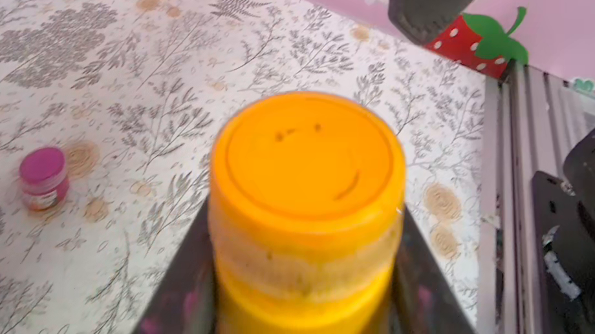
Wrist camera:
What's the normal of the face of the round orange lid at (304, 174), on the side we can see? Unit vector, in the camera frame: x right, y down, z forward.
(0.01, -0.66, -0.75)
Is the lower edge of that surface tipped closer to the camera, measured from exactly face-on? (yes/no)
yes
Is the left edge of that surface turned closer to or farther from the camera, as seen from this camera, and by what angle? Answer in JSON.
{"direction": "closer", "degrees": 2}
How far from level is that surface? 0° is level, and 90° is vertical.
9 degrees
